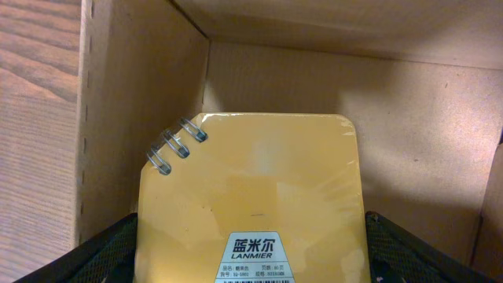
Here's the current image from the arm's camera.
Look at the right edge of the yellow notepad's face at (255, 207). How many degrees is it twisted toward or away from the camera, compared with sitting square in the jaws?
away by 1°

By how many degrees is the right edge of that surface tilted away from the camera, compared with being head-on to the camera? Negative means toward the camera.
2

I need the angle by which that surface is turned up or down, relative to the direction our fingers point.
up by 39°

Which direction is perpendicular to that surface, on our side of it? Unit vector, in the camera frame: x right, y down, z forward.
[0.02, -0.24, -0.97]

